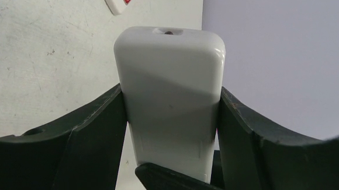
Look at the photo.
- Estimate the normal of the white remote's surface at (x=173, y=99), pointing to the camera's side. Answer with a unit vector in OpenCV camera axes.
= x=-0.18, y=0.63, z=-0.76
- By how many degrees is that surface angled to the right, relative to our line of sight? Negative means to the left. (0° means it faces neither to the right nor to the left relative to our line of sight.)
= -12
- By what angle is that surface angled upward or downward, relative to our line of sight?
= 41 degrees down
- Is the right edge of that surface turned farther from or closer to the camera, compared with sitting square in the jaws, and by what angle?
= 7 degrees closer
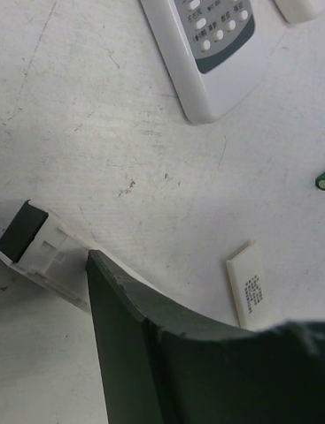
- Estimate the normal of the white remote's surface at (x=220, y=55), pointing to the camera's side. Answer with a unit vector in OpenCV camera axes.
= x=0.69, y=0.21, z=-0.69
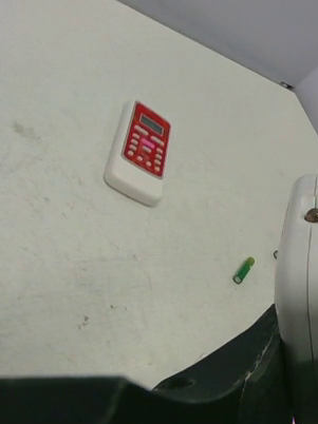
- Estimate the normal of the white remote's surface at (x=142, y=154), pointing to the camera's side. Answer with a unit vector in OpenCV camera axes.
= x=0.52, y=-0.54, z=-0.66
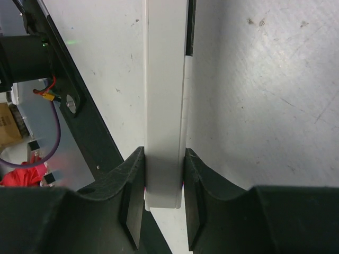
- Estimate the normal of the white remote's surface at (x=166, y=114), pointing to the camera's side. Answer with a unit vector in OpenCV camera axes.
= x=-0.03, y=0.38, z=-0.93
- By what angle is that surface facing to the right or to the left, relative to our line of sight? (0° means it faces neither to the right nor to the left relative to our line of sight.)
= 3 degrees left
